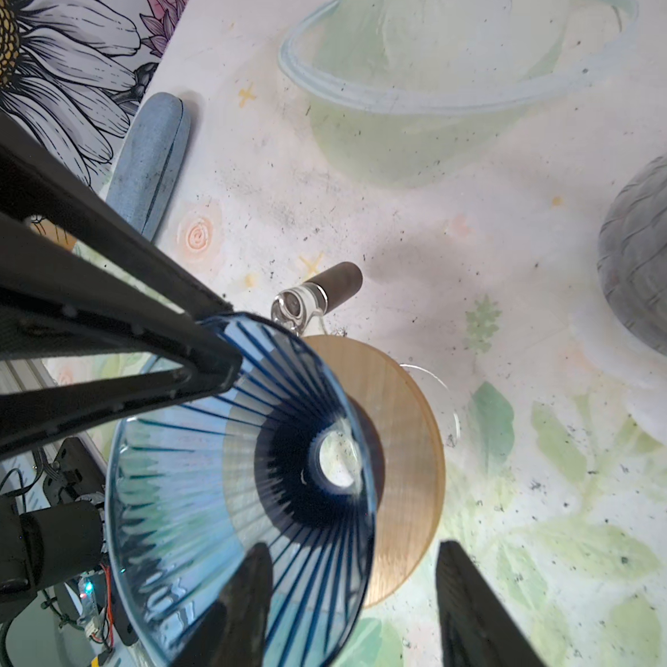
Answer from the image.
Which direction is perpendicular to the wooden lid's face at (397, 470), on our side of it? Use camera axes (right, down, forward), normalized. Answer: x=-0.46, y=-0.15, z=-0.88
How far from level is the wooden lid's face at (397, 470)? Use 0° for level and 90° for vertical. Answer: 2°
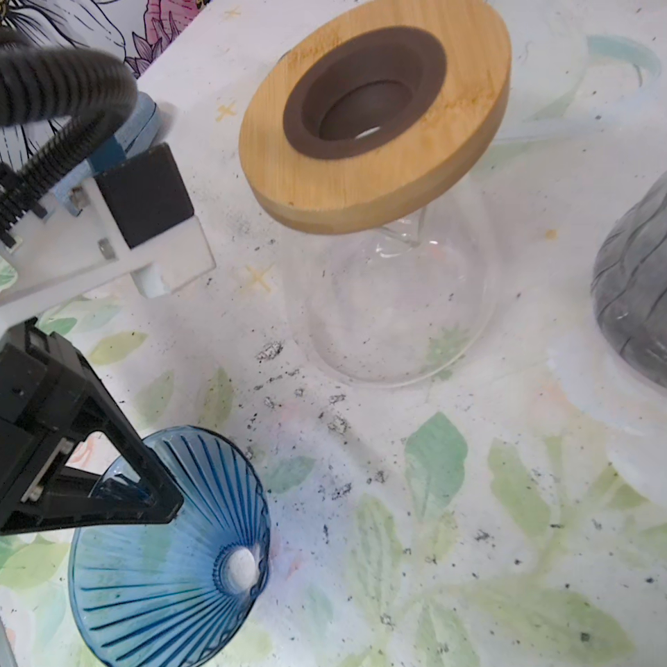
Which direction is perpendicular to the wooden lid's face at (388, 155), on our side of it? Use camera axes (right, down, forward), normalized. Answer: x=-0.27, y=-0.52, z=-0.81
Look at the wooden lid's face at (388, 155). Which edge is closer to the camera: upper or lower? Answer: lower
